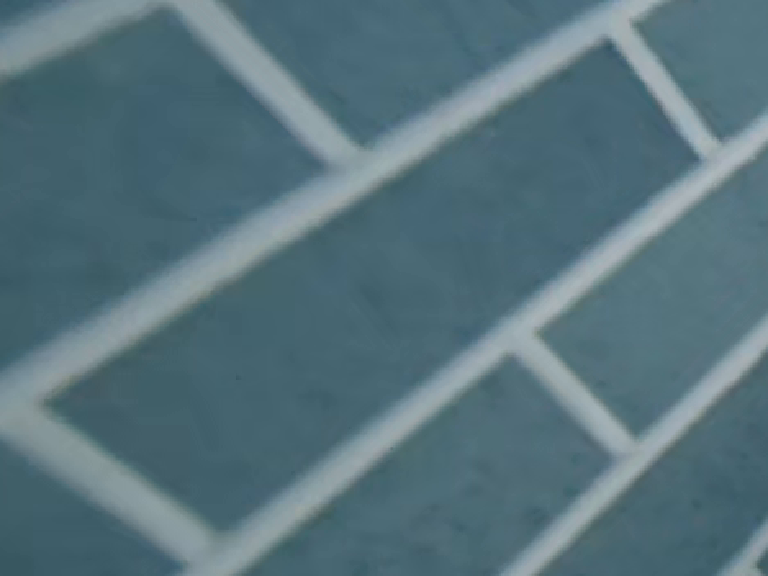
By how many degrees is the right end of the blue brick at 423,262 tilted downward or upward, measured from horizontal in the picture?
36° up
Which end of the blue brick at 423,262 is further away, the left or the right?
Right
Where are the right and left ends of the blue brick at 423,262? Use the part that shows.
656,93 and 134,474
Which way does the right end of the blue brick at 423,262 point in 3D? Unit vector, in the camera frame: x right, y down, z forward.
(0.70, -0.66, 0.26)
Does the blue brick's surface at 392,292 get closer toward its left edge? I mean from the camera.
Yes
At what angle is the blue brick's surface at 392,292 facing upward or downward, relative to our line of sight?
3° down
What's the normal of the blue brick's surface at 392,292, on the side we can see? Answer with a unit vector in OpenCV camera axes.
(0.39, 0.04, -0.92)
